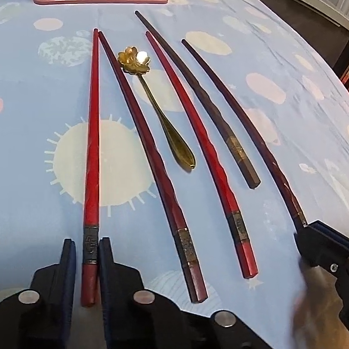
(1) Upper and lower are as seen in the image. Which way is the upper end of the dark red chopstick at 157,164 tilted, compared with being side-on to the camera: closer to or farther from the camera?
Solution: farther from the camera
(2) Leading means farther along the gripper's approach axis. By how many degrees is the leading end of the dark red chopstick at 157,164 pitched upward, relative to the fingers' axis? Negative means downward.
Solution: 44
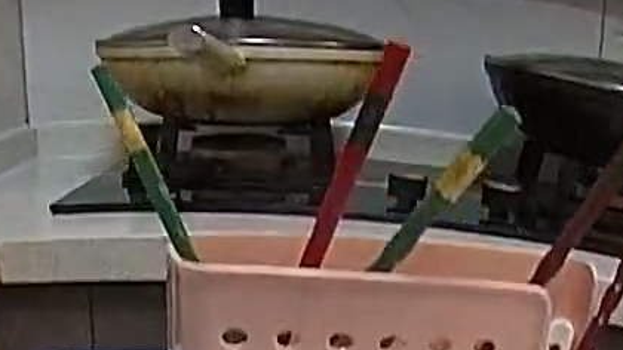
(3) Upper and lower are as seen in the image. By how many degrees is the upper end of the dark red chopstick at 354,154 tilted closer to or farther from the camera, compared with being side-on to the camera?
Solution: closer to the camera by 10 deg
